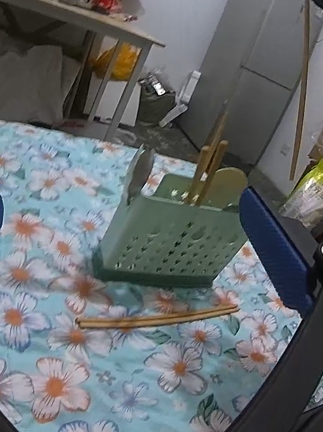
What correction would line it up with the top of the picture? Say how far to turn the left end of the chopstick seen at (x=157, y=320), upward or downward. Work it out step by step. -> Ends: left (x=75, y=323); right (x=238, y=306)
Result: turn it upward by 6°
